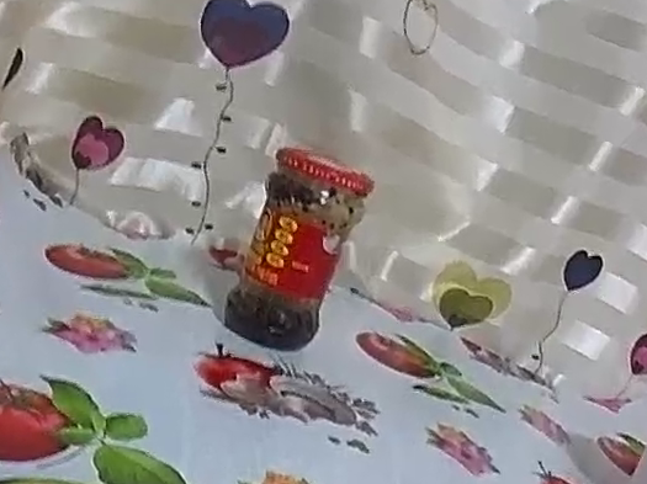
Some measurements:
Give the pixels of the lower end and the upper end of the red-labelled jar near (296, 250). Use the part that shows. (266, 346) and (325, 155)
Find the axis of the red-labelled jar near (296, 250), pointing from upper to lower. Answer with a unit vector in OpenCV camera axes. (-0.31, 0.92, 0.23)
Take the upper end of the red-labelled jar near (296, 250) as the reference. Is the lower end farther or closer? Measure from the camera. farther
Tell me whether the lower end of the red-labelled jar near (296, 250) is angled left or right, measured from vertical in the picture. left
